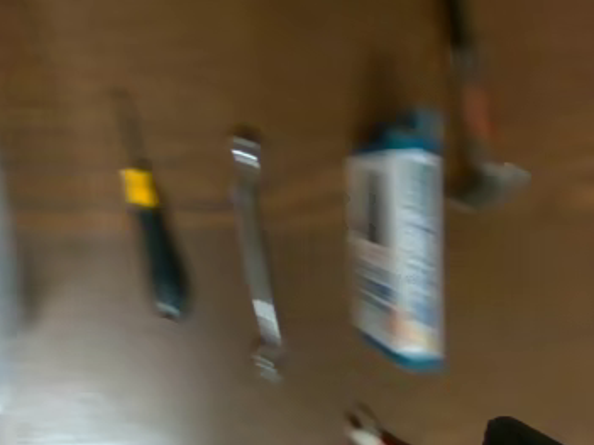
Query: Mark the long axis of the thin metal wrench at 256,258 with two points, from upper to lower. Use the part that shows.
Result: 238,134 and 274,381
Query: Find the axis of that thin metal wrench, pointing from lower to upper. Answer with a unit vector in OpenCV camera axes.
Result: [-0.14, -0.99, -0.09]
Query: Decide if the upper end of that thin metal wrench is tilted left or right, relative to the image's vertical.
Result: left
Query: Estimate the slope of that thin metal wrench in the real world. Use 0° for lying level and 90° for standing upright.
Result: 0°
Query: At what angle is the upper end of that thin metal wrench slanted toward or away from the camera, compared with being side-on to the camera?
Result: 8° toward
